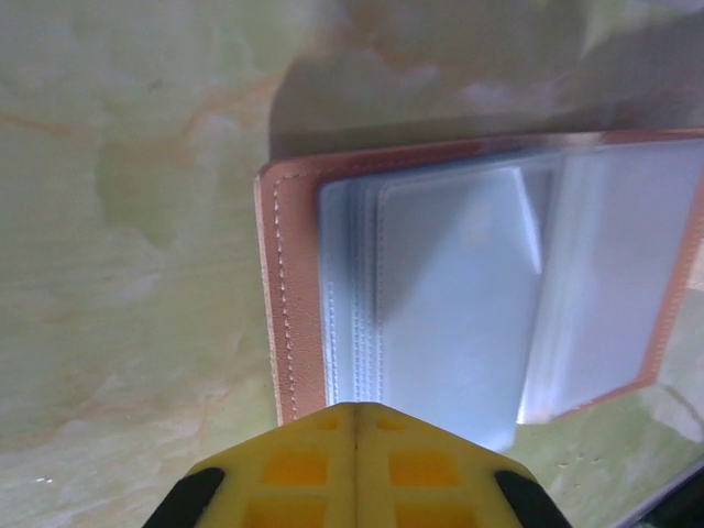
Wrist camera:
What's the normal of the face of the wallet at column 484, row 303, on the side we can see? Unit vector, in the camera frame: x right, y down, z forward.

(0.46, 0.35, -0.82)

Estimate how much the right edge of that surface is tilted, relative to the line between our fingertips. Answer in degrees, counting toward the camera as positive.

-29

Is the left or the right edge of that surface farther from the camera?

right

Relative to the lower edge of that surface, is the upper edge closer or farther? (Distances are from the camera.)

closer

